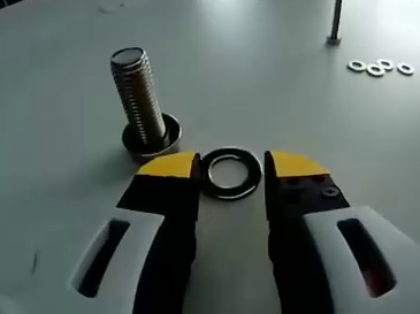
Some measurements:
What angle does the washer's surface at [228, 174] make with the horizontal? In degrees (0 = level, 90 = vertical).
1 degree.
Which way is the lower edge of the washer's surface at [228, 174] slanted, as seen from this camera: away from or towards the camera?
Towards.
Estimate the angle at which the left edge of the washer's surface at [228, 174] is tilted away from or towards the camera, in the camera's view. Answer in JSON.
{"direction": "away", "degrees": 3}
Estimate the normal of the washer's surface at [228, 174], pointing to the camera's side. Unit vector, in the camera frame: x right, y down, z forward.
x=-0.09, y=-0.60, z=-0.79
